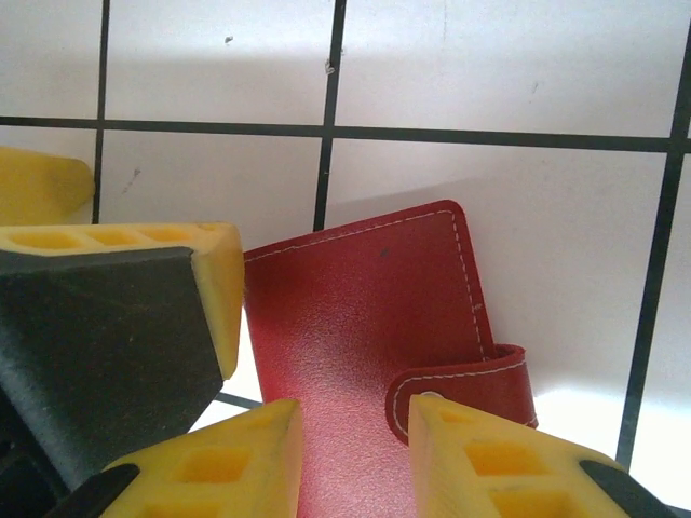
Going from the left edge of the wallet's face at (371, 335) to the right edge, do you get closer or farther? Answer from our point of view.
closer
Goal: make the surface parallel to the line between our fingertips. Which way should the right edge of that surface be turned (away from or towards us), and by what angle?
turn it away from us by 15°
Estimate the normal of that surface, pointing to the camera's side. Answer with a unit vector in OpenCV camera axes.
x=-0.27, y=0.05, z=-0.96
